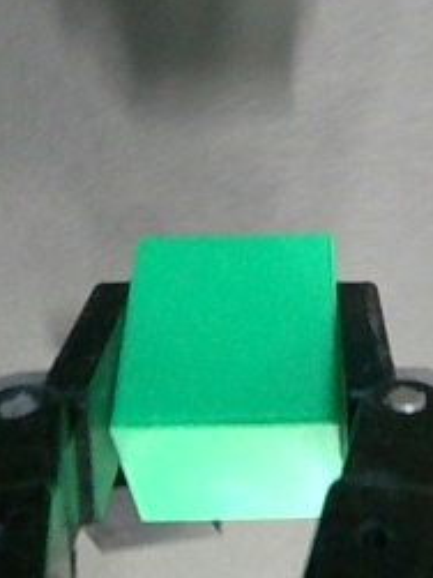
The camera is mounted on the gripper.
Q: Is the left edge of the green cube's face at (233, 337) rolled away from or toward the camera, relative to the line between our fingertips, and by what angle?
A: 0°
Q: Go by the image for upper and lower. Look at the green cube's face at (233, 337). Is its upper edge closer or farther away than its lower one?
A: farther away
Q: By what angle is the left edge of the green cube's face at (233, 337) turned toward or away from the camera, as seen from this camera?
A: away from the camera by 4°
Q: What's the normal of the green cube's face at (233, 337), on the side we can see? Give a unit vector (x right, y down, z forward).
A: (-0.08, -0.57, -0.82)
